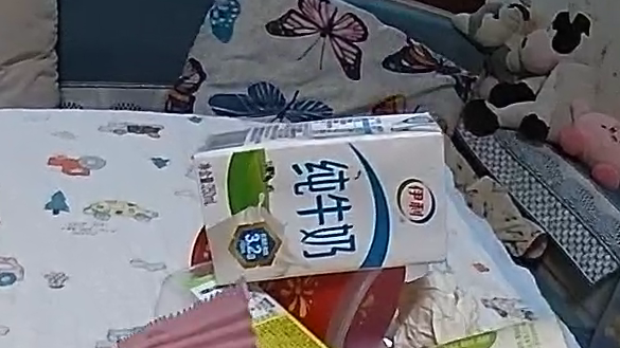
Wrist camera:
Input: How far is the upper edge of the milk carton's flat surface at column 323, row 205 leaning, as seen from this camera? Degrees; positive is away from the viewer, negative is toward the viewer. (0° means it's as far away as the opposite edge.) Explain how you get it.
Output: Normal (right, down, forward): [0.00, 0.30, -0.95]
Result: -20
